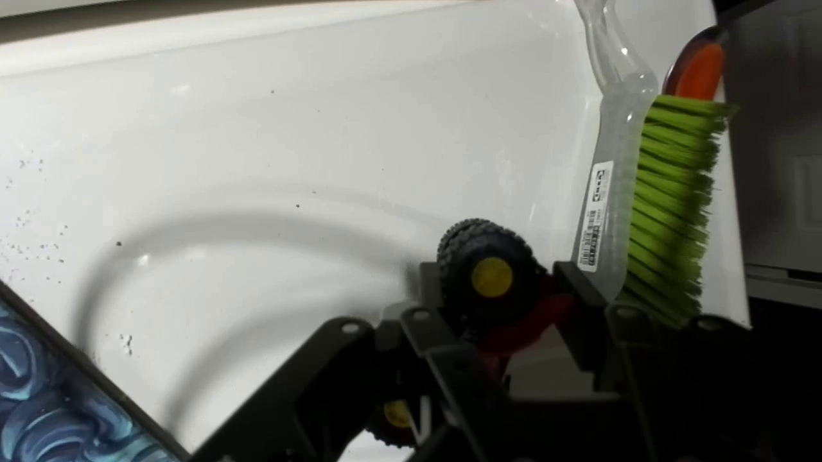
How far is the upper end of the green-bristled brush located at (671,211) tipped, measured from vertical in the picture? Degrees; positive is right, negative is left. 5
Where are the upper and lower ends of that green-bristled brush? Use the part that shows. (681,94) and (662,324)
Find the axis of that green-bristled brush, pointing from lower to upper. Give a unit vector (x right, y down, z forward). (0.09, -1.00, 0.01)
